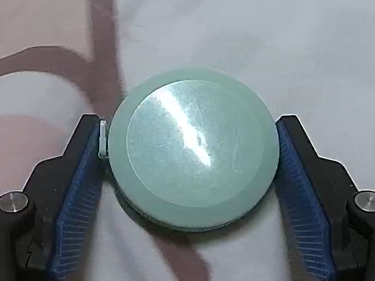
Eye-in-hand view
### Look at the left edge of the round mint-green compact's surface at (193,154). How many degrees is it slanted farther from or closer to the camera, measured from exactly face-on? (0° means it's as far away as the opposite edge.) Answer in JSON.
{"direction": "none", "degrees": 0}

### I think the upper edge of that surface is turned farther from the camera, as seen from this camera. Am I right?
Yes.

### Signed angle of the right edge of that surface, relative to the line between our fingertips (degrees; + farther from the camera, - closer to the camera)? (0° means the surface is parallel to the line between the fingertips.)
0

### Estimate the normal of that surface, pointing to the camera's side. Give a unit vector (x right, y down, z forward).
[-0.01, -0.24, -0.97]

